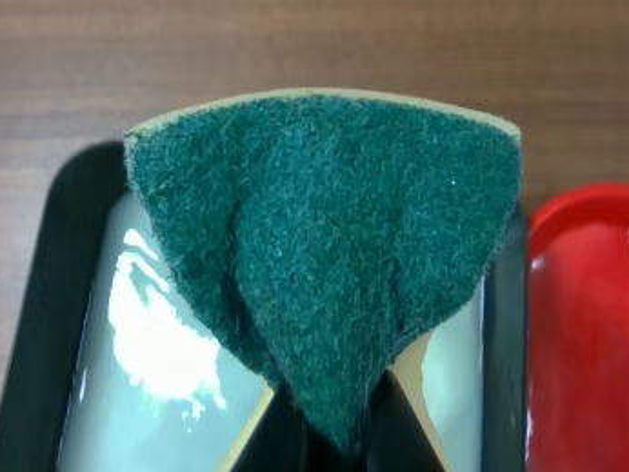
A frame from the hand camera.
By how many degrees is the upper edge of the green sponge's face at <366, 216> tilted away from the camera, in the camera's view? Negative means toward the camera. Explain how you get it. Normal (right, down, forward): (0.05, 0.10, -0.99)
Result: -4
